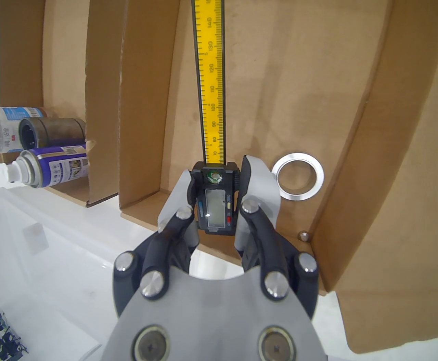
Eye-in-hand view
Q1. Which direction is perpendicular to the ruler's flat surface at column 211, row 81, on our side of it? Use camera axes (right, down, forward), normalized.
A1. (-0.04, 0.50, -0.87)

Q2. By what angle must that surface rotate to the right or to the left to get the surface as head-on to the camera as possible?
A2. turn it to the right by 5°

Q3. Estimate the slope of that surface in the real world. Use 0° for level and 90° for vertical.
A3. 19°

